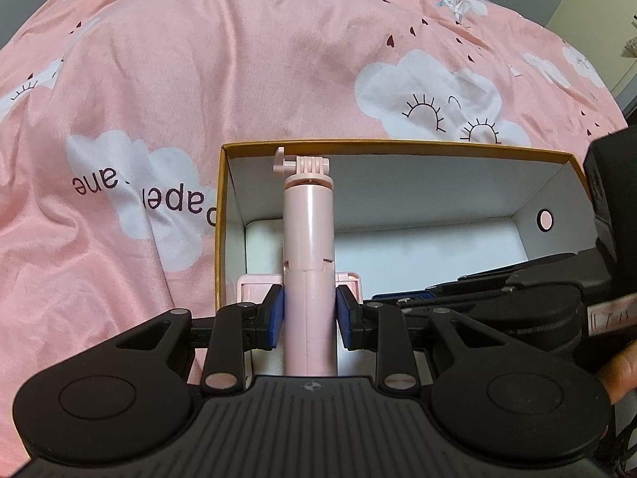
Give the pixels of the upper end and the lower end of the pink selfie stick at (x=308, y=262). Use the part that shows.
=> (x=308, y=146) and (x=308, y=376)
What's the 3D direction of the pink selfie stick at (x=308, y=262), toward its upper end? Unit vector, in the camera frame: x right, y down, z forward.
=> [-0.01, -0.97, 0.23]
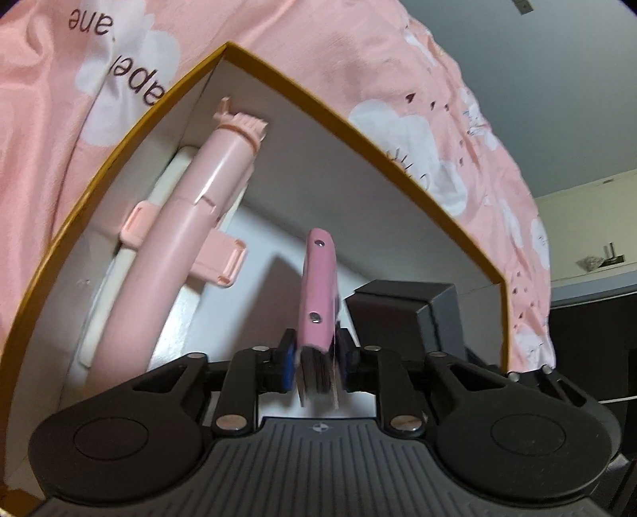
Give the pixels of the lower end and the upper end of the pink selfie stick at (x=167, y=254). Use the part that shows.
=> (x=105, y=404) and (x=256, y=116)
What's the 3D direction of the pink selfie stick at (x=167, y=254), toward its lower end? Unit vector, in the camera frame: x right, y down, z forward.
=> [-0.37, 0.87, -0.32]
